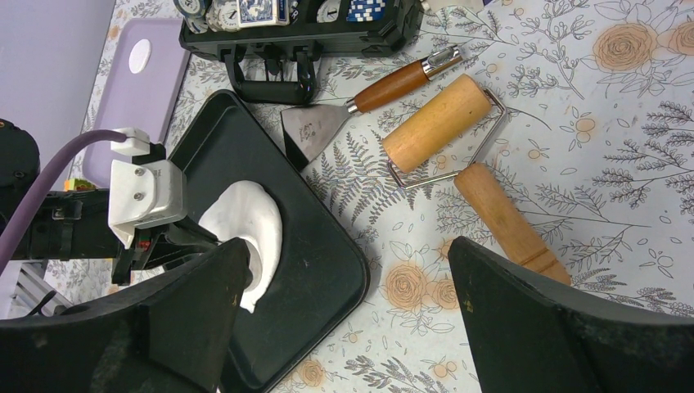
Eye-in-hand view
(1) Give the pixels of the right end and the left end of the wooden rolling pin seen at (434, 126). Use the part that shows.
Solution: (482, 90) and (391, 160)
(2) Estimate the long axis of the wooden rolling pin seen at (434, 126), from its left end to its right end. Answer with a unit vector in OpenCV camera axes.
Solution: x=0.75, y=-0.58, z=-0.32
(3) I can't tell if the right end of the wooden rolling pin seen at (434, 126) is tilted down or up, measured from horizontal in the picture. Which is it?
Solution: up
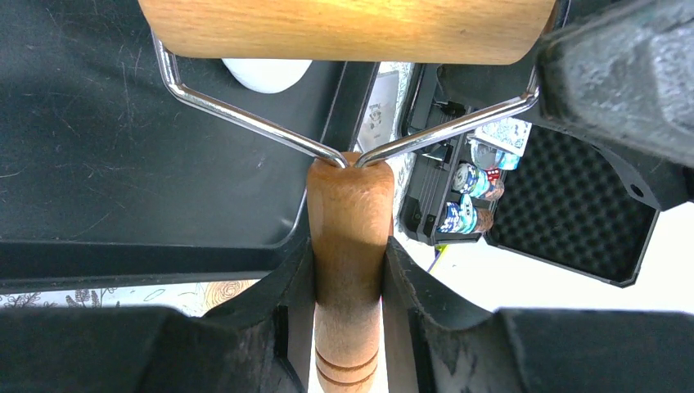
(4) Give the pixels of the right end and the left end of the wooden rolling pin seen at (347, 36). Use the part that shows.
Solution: (545, 39) and (146, 36)
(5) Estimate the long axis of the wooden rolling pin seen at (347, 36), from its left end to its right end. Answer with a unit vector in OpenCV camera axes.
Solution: x=1.00, y=0.01, z=0.00
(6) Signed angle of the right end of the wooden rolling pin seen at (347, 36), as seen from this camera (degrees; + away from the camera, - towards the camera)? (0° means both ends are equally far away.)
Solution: 0
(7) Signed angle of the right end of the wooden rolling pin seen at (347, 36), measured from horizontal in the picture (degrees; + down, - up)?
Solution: 1
